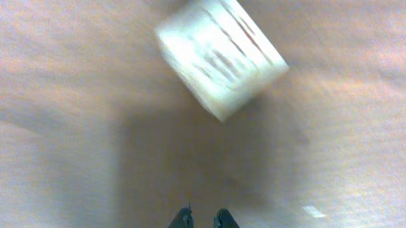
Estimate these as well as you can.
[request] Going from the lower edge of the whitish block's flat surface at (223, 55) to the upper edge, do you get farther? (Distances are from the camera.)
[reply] yes
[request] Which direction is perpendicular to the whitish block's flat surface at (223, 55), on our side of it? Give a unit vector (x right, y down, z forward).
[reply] (0.02, -0.11, -0.99)
